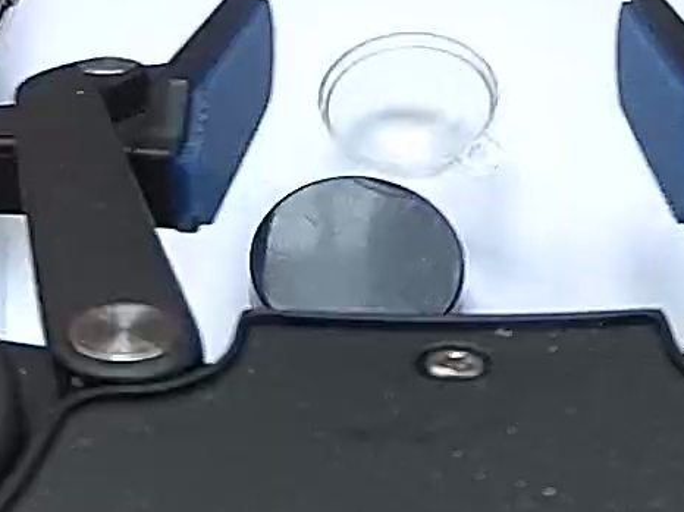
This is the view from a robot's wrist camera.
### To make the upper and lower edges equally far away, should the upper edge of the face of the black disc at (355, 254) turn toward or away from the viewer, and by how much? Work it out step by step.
Normal (right, down, forward): x=0.02, y=-0.50, z=-0.86
Result: turn it 30° toward the viewer

